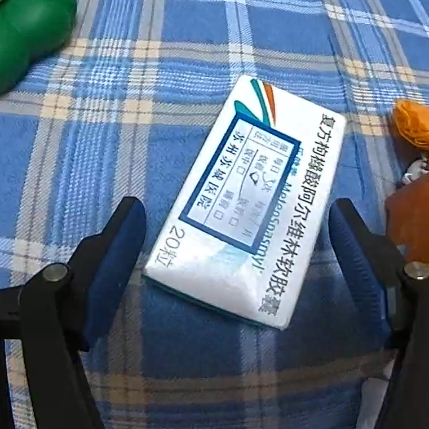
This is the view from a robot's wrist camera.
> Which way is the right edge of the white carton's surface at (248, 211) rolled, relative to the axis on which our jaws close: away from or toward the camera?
Away.
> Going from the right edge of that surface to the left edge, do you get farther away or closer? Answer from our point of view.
Closer.
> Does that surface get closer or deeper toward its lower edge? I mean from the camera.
Closer.
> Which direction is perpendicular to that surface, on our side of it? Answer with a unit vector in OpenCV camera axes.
[0.10, -0.27, -0.96]
